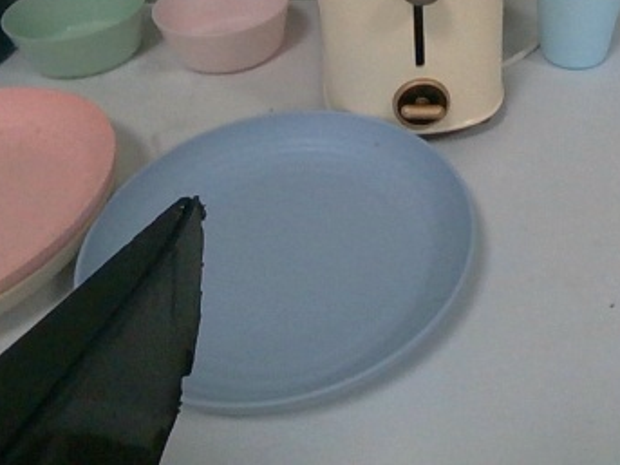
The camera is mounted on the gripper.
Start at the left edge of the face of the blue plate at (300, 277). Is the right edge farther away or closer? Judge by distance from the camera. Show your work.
Normal (right, down, forward): (-0.13, -0.70, -0.70)
Result: closer
